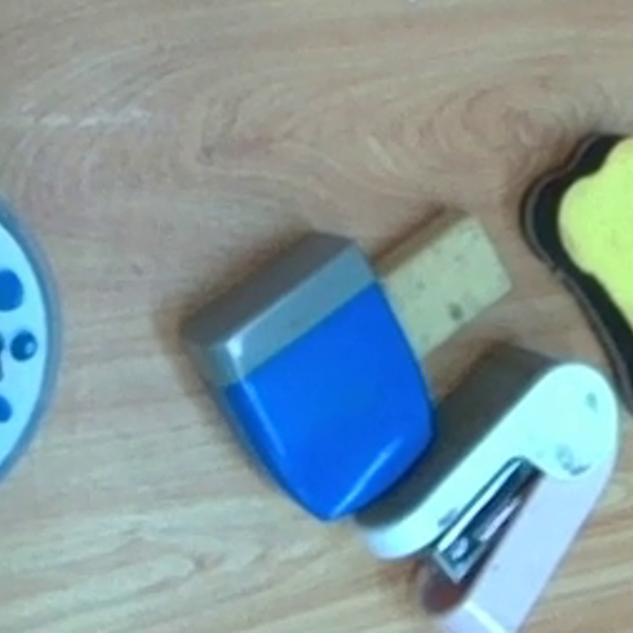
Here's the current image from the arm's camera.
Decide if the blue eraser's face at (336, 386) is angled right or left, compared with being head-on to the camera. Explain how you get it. Normal (right, down, forward): x=0.45, y=0.14, z=-0.88
Result: right
